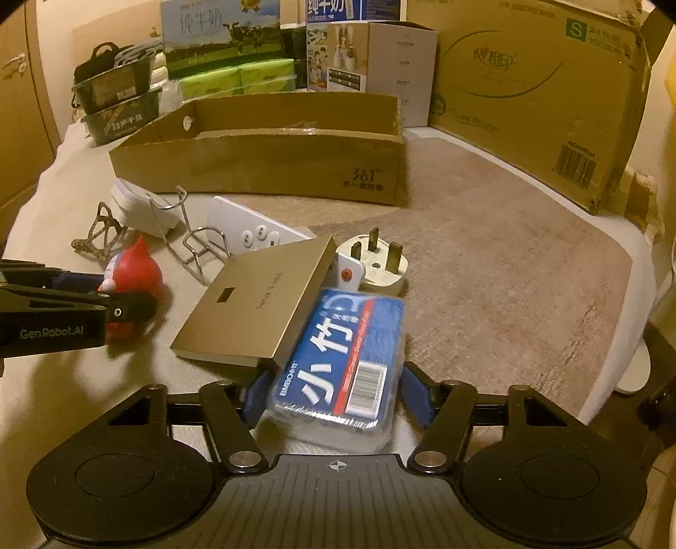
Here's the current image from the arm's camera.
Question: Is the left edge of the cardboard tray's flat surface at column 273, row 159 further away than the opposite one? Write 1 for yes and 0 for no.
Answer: 1

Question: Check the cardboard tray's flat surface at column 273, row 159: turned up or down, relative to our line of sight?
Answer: Down.

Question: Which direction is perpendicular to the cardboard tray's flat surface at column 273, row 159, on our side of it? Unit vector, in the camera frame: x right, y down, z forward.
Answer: [-0.15, 0.70, -0.70]

